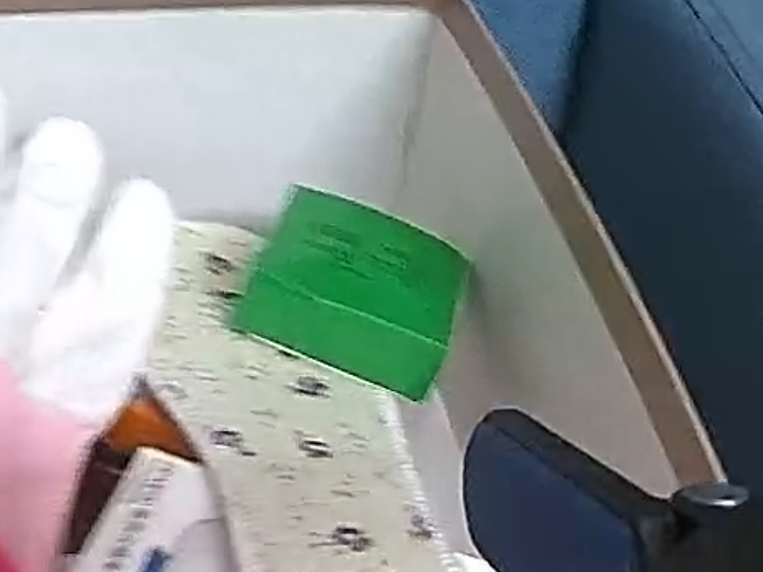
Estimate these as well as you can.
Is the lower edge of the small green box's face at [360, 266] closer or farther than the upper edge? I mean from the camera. closer
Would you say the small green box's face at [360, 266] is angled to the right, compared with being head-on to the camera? yes
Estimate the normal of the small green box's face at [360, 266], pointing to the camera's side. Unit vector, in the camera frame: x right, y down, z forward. [0.32, -0.78, -0.53]
